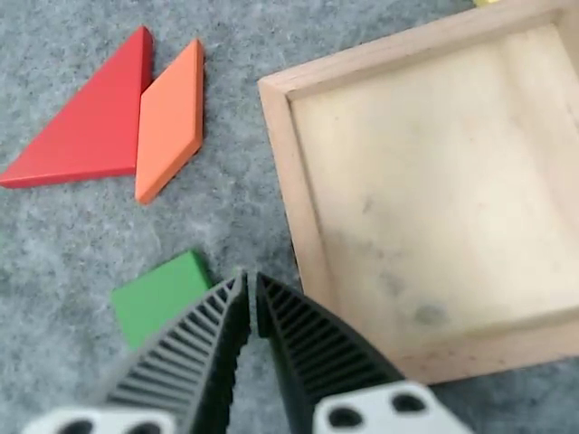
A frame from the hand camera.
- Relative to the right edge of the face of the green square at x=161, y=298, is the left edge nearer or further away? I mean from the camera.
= Further away
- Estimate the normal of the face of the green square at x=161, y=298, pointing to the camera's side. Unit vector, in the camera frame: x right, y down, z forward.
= [-0.19, -0.22, -0.96]
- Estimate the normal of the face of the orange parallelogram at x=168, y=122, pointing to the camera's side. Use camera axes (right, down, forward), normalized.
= [-0.27, -0.25, -0.93]
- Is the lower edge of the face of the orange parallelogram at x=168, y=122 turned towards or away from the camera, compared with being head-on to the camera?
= Towards the camera
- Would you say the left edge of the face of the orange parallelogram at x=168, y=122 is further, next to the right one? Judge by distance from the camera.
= Yes
